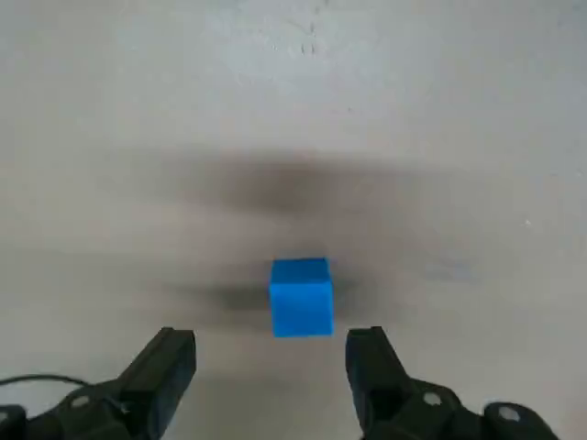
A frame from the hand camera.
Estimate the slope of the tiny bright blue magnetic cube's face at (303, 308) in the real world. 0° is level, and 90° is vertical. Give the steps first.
Normal (right, down, forward): x=-0.01, y=0.26, z=-0.97
Up: x=0.00, y=0.29, z=-0.96
Result: 2 degrees
